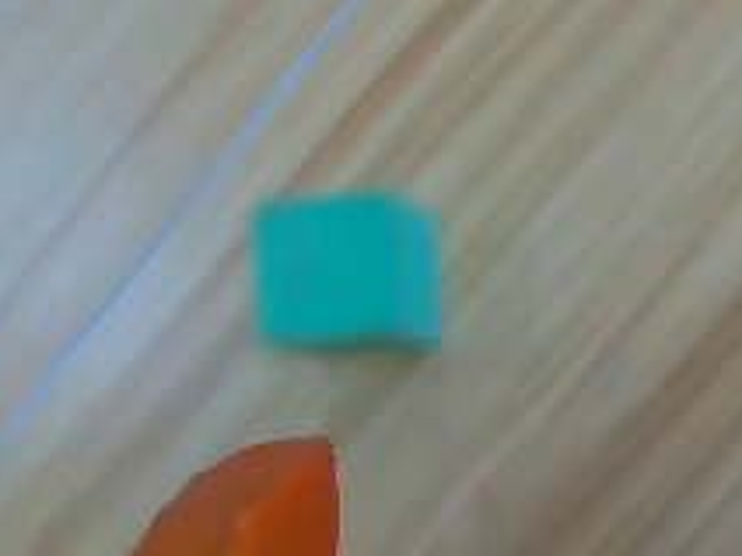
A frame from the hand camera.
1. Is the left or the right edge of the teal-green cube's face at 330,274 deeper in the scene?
Left.
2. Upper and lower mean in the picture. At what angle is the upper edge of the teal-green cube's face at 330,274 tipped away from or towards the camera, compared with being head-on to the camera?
Away by 11 degrees.
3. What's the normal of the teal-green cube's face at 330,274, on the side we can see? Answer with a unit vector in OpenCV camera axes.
(-0.32, -0.18, -0.93)
